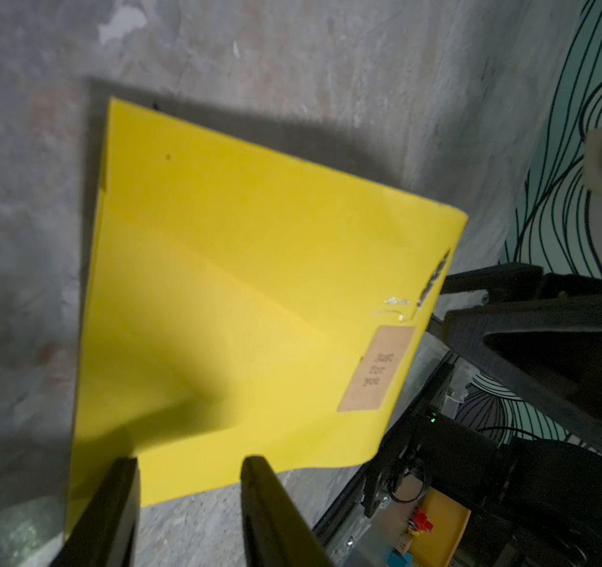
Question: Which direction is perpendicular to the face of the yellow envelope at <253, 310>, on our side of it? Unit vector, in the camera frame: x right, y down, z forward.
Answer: [0.67, 0.34, -0.66]

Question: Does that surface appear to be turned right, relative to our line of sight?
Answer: Yes

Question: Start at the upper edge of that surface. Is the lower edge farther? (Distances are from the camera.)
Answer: Yes

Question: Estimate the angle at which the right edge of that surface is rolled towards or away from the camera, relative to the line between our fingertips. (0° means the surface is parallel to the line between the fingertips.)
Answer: Away by 24 degrees

